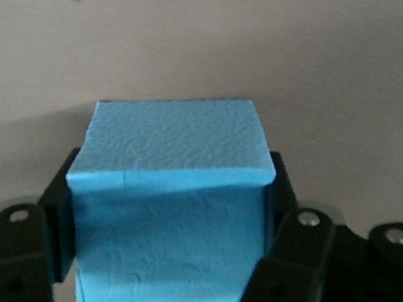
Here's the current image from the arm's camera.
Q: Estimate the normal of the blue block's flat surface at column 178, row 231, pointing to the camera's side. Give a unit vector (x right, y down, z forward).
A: [0.06, 0.43, -0.90]
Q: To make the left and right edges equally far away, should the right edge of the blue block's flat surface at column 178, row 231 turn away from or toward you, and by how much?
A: turn it 1 degree toward me
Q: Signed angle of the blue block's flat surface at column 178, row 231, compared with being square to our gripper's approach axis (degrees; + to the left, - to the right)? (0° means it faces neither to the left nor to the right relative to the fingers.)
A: -4
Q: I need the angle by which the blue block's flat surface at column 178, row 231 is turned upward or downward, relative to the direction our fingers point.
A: 4 degrees down
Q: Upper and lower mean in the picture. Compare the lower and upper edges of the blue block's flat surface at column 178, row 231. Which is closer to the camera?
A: upper
